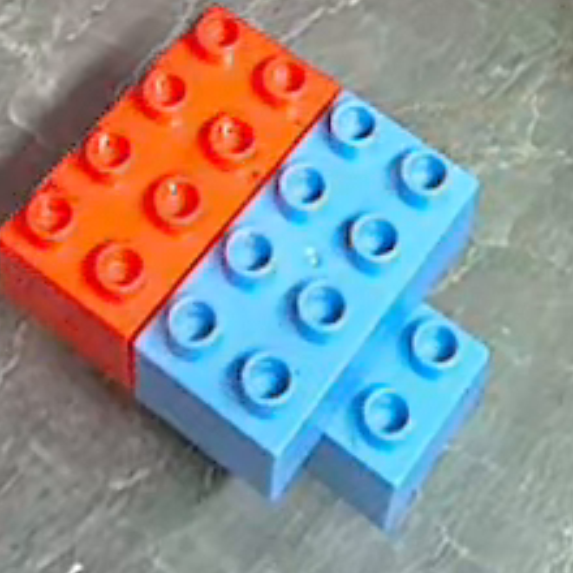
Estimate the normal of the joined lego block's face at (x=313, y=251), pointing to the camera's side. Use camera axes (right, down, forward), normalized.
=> x=0.02, y=-0.48, z=-0.88
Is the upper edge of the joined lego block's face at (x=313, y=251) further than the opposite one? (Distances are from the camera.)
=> yes
